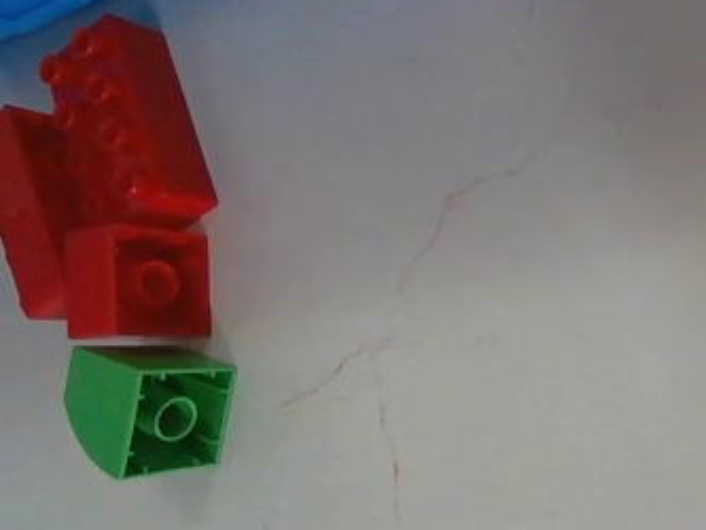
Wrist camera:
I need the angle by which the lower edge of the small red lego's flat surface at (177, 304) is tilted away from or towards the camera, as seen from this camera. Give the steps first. Normal (right, down, forward): [0.73, -0.19, -0.66]
Result: towards the camera by 12°
